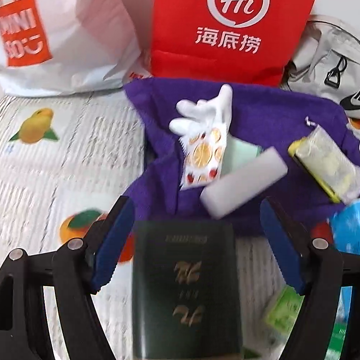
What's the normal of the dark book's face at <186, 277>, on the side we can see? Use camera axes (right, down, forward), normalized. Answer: x=0.10, y=-0.46, z=-0.88
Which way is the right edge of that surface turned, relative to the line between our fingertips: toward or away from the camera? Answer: Away from the camera.
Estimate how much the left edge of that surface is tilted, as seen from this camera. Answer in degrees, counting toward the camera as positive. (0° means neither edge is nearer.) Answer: 7
